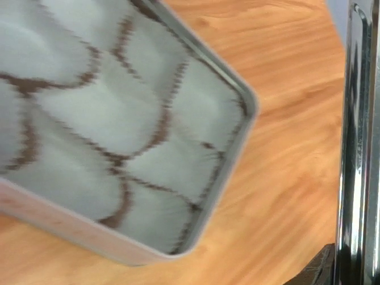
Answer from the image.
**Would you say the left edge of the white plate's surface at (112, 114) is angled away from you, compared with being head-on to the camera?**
no

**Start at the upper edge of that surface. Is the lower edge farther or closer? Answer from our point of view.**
closer

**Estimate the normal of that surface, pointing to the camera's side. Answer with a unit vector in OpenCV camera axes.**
(0.53, -0.26, -0.81)

